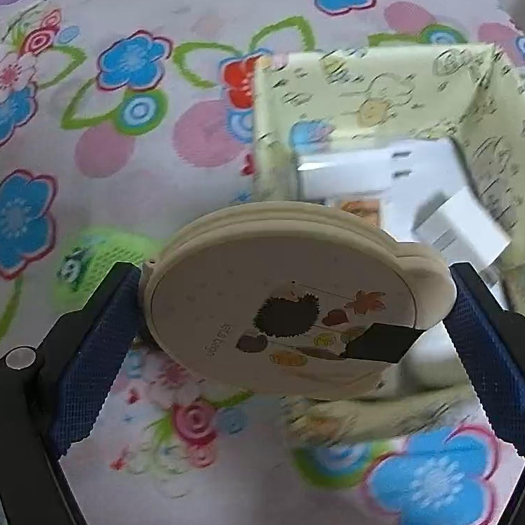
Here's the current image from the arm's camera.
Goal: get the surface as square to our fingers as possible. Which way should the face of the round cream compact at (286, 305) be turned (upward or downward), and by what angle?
turn it 13 degrees up
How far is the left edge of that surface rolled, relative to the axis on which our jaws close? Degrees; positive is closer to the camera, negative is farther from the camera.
-1
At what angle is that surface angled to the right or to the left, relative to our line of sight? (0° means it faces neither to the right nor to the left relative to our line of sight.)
2 degrees left
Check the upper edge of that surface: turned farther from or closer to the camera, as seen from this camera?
closer
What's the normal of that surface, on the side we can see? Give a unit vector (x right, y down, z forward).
(-0.07, 0.67, -0.74)
